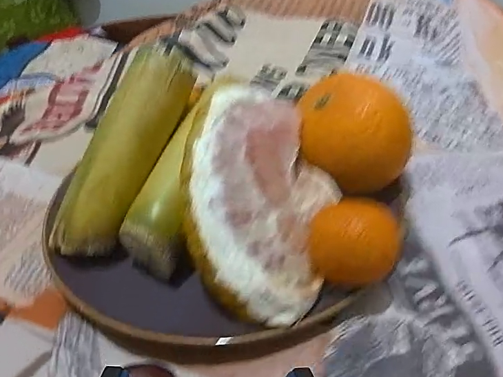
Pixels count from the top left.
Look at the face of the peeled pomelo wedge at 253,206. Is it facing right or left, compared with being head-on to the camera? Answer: Right
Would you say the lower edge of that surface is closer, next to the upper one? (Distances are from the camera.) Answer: Yes
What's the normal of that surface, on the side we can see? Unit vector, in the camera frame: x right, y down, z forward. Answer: [0.37, -0.50, -0.79]
